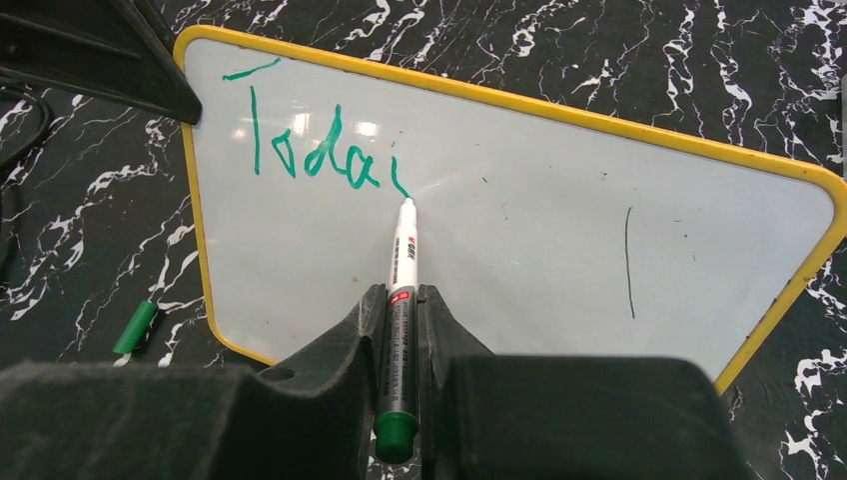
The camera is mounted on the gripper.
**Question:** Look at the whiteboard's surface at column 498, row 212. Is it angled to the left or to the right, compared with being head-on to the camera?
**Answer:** left

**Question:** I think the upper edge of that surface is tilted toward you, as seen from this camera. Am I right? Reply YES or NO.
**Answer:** YES

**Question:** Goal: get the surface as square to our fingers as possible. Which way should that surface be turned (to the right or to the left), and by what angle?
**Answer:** turn it 20° right

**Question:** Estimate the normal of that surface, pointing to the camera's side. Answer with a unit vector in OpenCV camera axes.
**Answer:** (-0.31, 0.44, -0.84)

